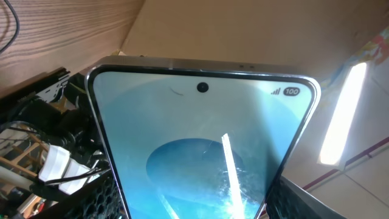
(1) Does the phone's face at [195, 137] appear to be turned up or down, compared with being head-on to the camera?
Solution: down
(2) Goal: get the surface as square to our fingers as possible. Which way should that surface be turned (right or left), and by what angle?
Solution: turn it right by 1 deg
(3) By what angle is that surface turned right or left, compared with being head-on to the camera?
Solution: left by 1 deg
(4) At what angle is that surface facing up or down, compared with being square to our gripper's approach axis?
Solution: down by 5 deg
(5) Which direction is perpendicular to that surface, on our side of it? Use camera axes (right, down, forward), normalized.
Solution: [-0.02, 0.51, -0.86]
